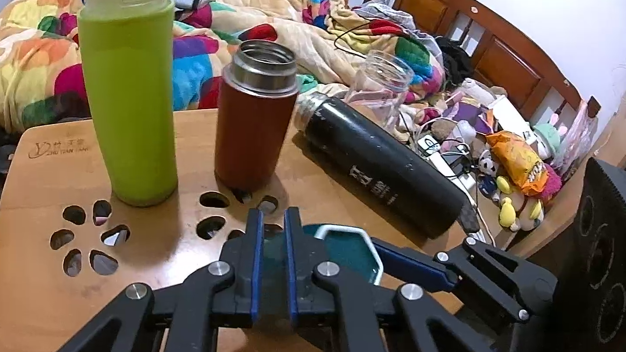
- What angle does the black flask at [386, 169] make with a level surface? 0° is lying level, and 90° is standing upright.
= 1 deg
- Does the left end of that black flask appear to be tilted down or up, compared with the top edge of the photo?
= up
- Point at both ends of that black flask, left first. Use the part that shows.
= [312, 113] and [455, 227]
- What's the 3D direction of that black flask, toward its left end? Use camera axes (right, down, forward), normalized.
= (-0.75, -0.63, 0.21)
